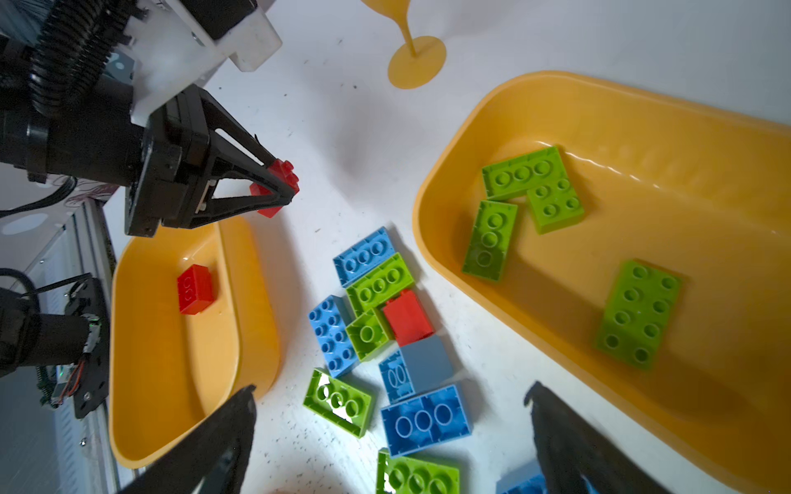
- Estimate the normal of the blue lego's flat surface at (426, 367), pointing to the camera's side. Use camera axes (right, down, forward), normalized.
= [0.42, -0.55, -0.72]
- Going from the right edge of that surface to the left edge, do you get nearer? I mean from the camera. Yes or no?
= yes
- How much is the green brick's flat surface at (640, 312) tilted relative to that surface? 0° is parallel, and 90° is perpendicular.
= 47 degrees
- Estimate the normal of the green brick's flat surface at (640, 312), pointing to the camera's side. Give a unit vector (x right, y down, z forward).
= [-0.32, -0.28, -0.91]
